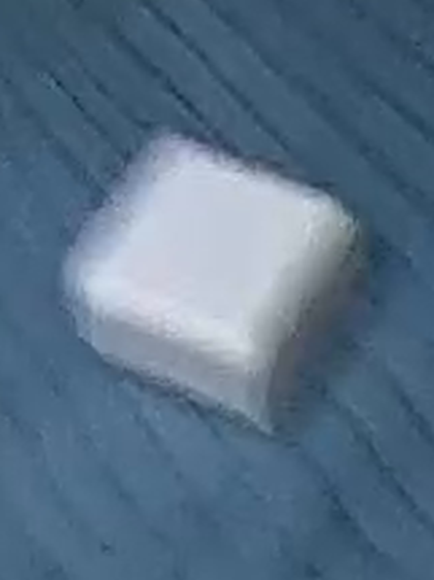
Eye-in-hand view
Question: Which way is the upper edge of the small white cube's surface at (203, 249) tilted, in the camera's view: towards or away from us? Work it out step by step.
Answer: Normal (right, down, forward): [-0.09, -0.62, -0.78]
Result: away

